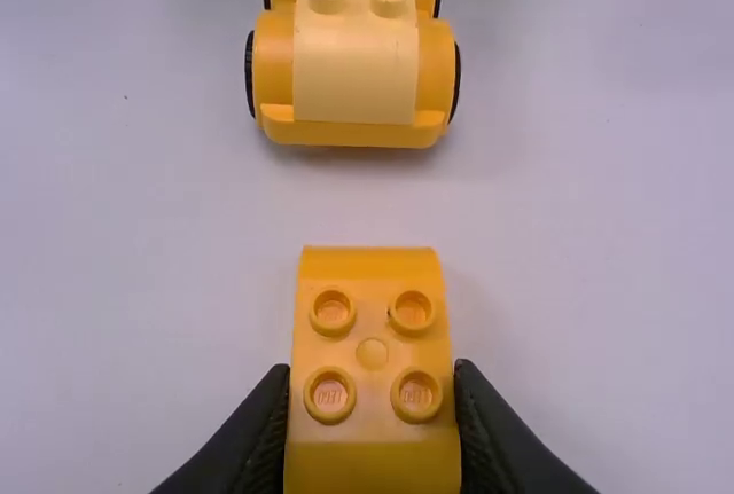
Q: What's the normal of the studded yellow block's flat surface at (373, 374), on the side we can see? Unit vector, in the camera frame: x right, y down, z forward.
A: x=0.06, y=-0.43, z=-0.90
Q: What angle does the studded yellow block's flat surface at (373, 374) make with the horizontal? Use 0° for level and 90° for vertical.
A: 3 degrees
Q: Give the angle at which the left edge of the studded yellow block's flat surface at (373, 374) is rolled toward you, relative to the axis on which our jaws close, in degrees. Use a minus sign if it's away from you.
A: 4
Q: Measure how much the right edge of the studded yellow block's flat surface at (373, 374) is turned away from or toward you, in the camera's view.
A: 4 degrees away from me
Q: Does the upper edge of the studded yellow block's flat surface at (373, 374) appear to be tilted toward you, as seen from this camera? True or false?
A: false
